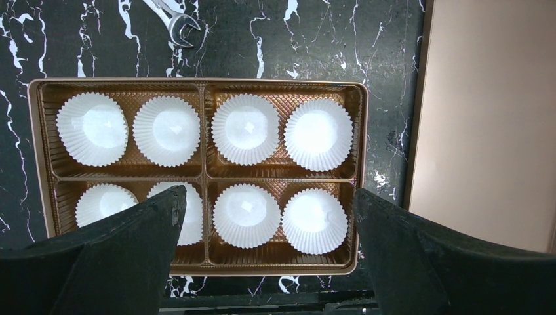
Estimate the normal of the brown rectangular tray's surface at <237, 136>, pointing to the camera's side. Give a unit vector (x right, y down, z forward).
x=0.02, y=0.17, z=-0.98
